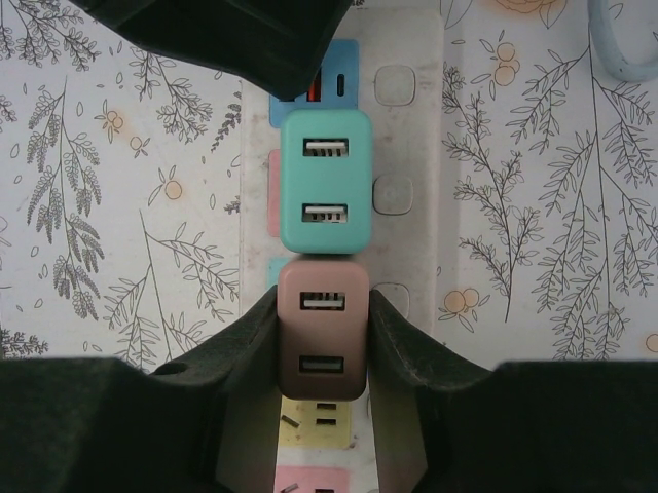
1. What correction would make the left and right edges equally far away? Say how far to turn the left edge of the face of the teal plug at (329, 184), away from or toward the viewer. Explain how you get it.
Normal (right, down, forward): (-0.04, 0.04, -1.00)
Result: turn it 2 degrees toward the viewer
